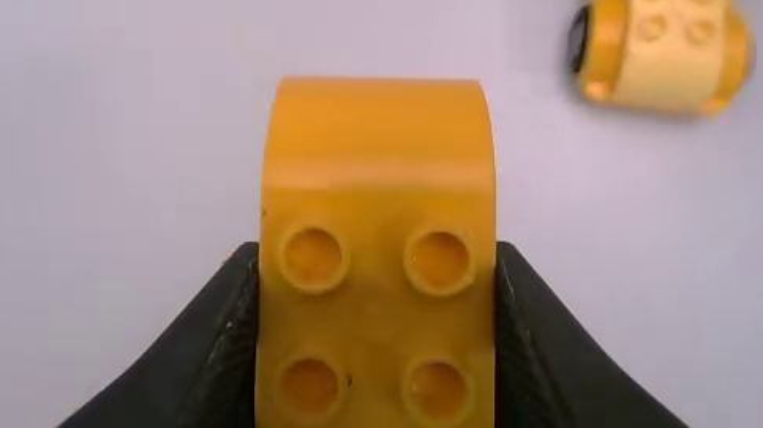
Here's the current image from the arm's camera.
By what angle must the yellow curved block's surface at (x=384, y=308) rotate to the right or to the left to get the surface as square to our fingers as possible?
Turn it right by 1°
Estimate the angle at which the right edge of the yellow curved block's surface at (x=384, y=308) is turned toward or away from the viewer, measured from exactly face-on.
0°
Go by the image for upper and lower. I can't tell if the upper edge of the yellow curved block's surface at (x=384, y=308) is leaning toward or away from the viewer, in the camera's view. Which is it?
Toward
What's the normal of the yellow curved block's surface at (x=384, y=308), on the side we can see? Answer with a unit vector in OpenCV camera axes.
x=0.00, y=0.10, z=-0.99
